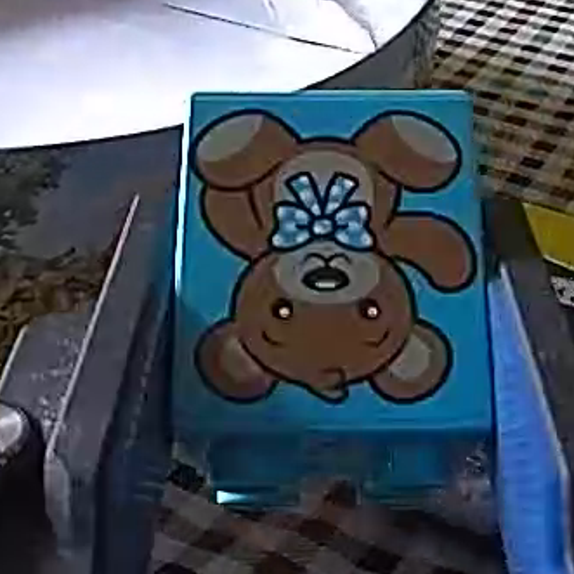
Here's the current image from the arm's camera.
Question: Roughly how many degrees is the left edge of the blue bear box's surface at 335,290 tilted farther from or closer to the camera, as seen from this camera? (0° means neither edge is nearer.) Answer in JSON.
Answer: {"direction": "none", "degrees": 0}

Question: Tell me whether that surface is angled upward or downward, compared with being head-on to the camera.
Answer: up

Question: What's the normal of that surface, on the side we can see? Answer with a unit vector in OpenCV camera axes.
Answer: (-0.03, -0.32, -0.95)

